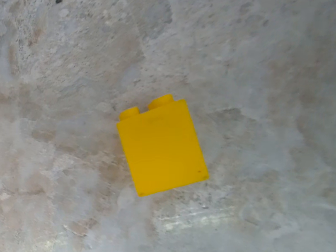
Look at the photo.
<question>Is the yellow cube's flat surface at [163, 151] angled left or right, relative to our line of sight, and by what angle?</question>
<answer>Right by 9°</answer>
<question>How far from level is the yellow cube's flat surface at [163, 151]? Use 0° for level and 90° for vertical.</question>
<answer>1°</answer>
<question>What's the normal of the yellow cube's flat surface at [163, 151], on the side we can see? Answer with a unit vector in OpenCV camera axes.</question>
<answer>[0.17, -0.04, -0.98]</answer>
